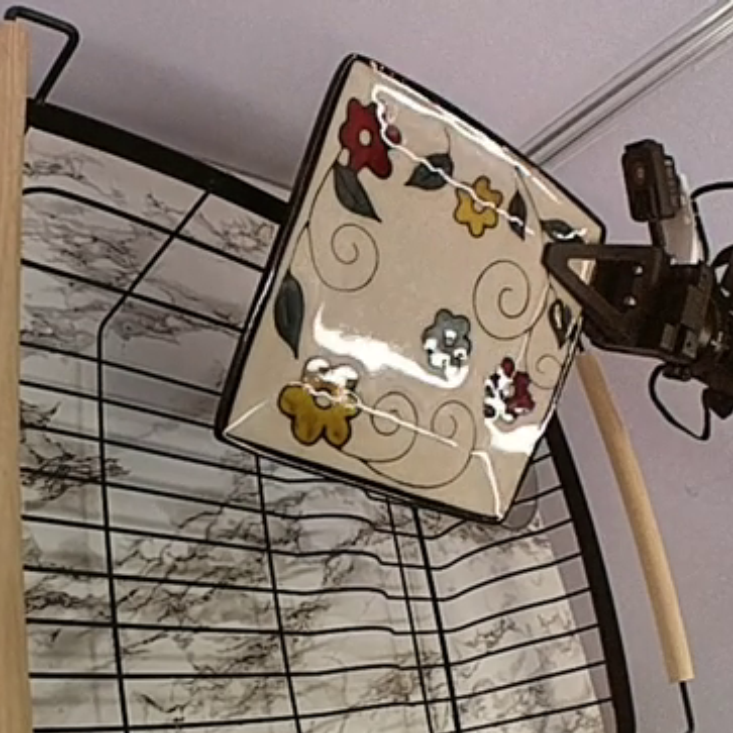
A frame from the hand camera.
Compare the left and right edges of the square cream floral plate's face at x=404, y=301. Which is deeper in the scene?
right
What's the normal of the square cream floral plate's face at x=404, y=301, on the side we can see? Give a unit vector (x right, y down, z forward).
(0.52, 0.11, -0.85)
